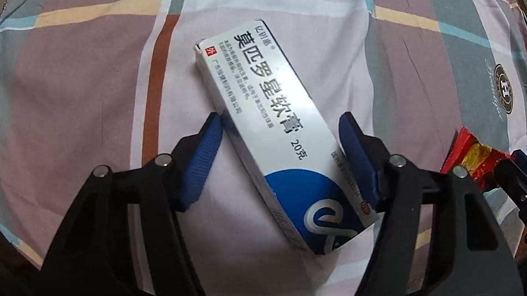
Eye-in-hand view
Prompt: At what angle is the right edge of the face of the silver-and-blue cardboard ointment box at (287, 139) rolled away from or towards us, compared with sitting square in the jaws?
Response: 5 degrees away from us

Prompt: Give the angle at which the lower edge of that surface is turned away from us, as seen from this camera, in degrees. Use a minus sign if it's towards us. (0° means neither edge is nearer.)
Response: -5

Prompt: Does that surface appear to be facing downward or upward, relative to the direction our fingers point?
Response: upward

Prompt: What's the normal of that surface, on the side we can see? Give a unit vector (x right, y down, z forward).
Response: x=0.04, y=-0.04, z=-1.00

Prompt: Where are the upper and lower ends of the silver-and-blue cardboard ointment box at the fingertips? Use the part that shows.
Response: (227, 27) and (343, 245)

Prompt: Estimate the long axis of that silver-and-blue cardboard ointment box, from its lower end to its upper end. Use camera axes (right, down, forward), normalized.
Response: x=-0.45, y=-0.89, z=0.02

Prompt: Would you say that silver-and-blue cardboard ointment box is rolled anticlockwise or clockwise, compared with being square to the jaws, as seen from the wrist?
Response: anticlockwise

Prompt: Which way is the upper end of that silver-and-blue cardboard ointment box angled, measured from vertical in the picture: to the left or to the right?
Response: to the left

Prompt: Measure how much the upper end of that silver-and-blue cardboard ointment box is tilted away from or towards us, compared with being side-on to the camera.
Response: 1 degree away from us

